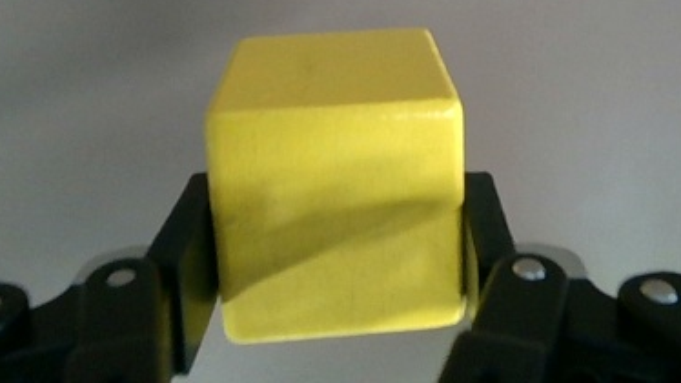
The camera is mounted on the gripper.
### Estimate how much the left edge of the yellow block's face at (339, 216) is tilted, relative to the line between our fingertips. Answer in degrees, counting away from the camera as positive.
-1

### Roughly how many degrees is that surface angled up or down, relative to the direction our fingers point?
0 deg

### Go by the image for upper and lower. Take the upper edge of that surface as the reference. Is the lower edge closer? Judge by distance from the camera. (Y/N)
N

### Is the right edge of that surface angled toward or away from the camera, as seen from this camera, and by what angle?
Toward the camera by 2 deg

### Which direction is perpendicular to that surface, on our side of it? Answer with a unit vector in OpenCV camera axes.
(-0.04, 0.43, -0.90)

